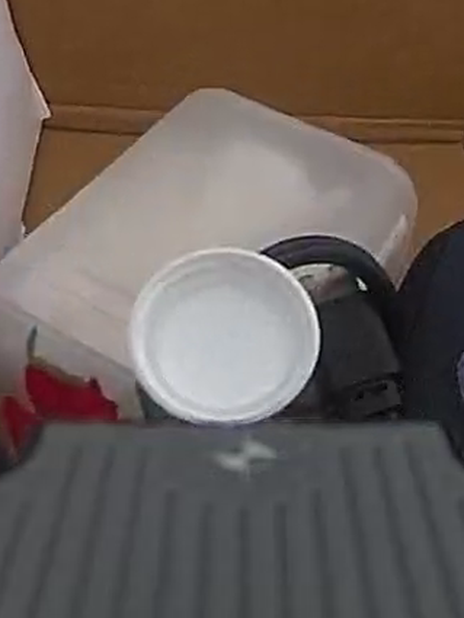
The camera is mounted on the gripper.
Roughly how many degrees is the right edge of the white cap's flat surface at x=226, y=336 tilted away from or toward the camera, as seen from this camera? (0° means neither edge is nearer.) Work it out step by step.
Normal (right, down, forward): x=0.06, y=-0.29, z=-0.95
Result: Away by 3°.
